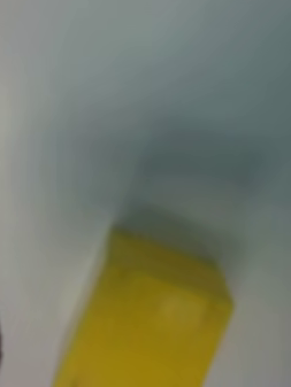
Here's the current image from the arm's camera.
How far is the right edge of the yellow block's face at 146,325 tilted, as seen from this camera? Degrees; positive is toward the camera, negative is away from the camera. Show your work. Normal (right, down, forward): [0.02, 0.19, -0.98]
Result: -2
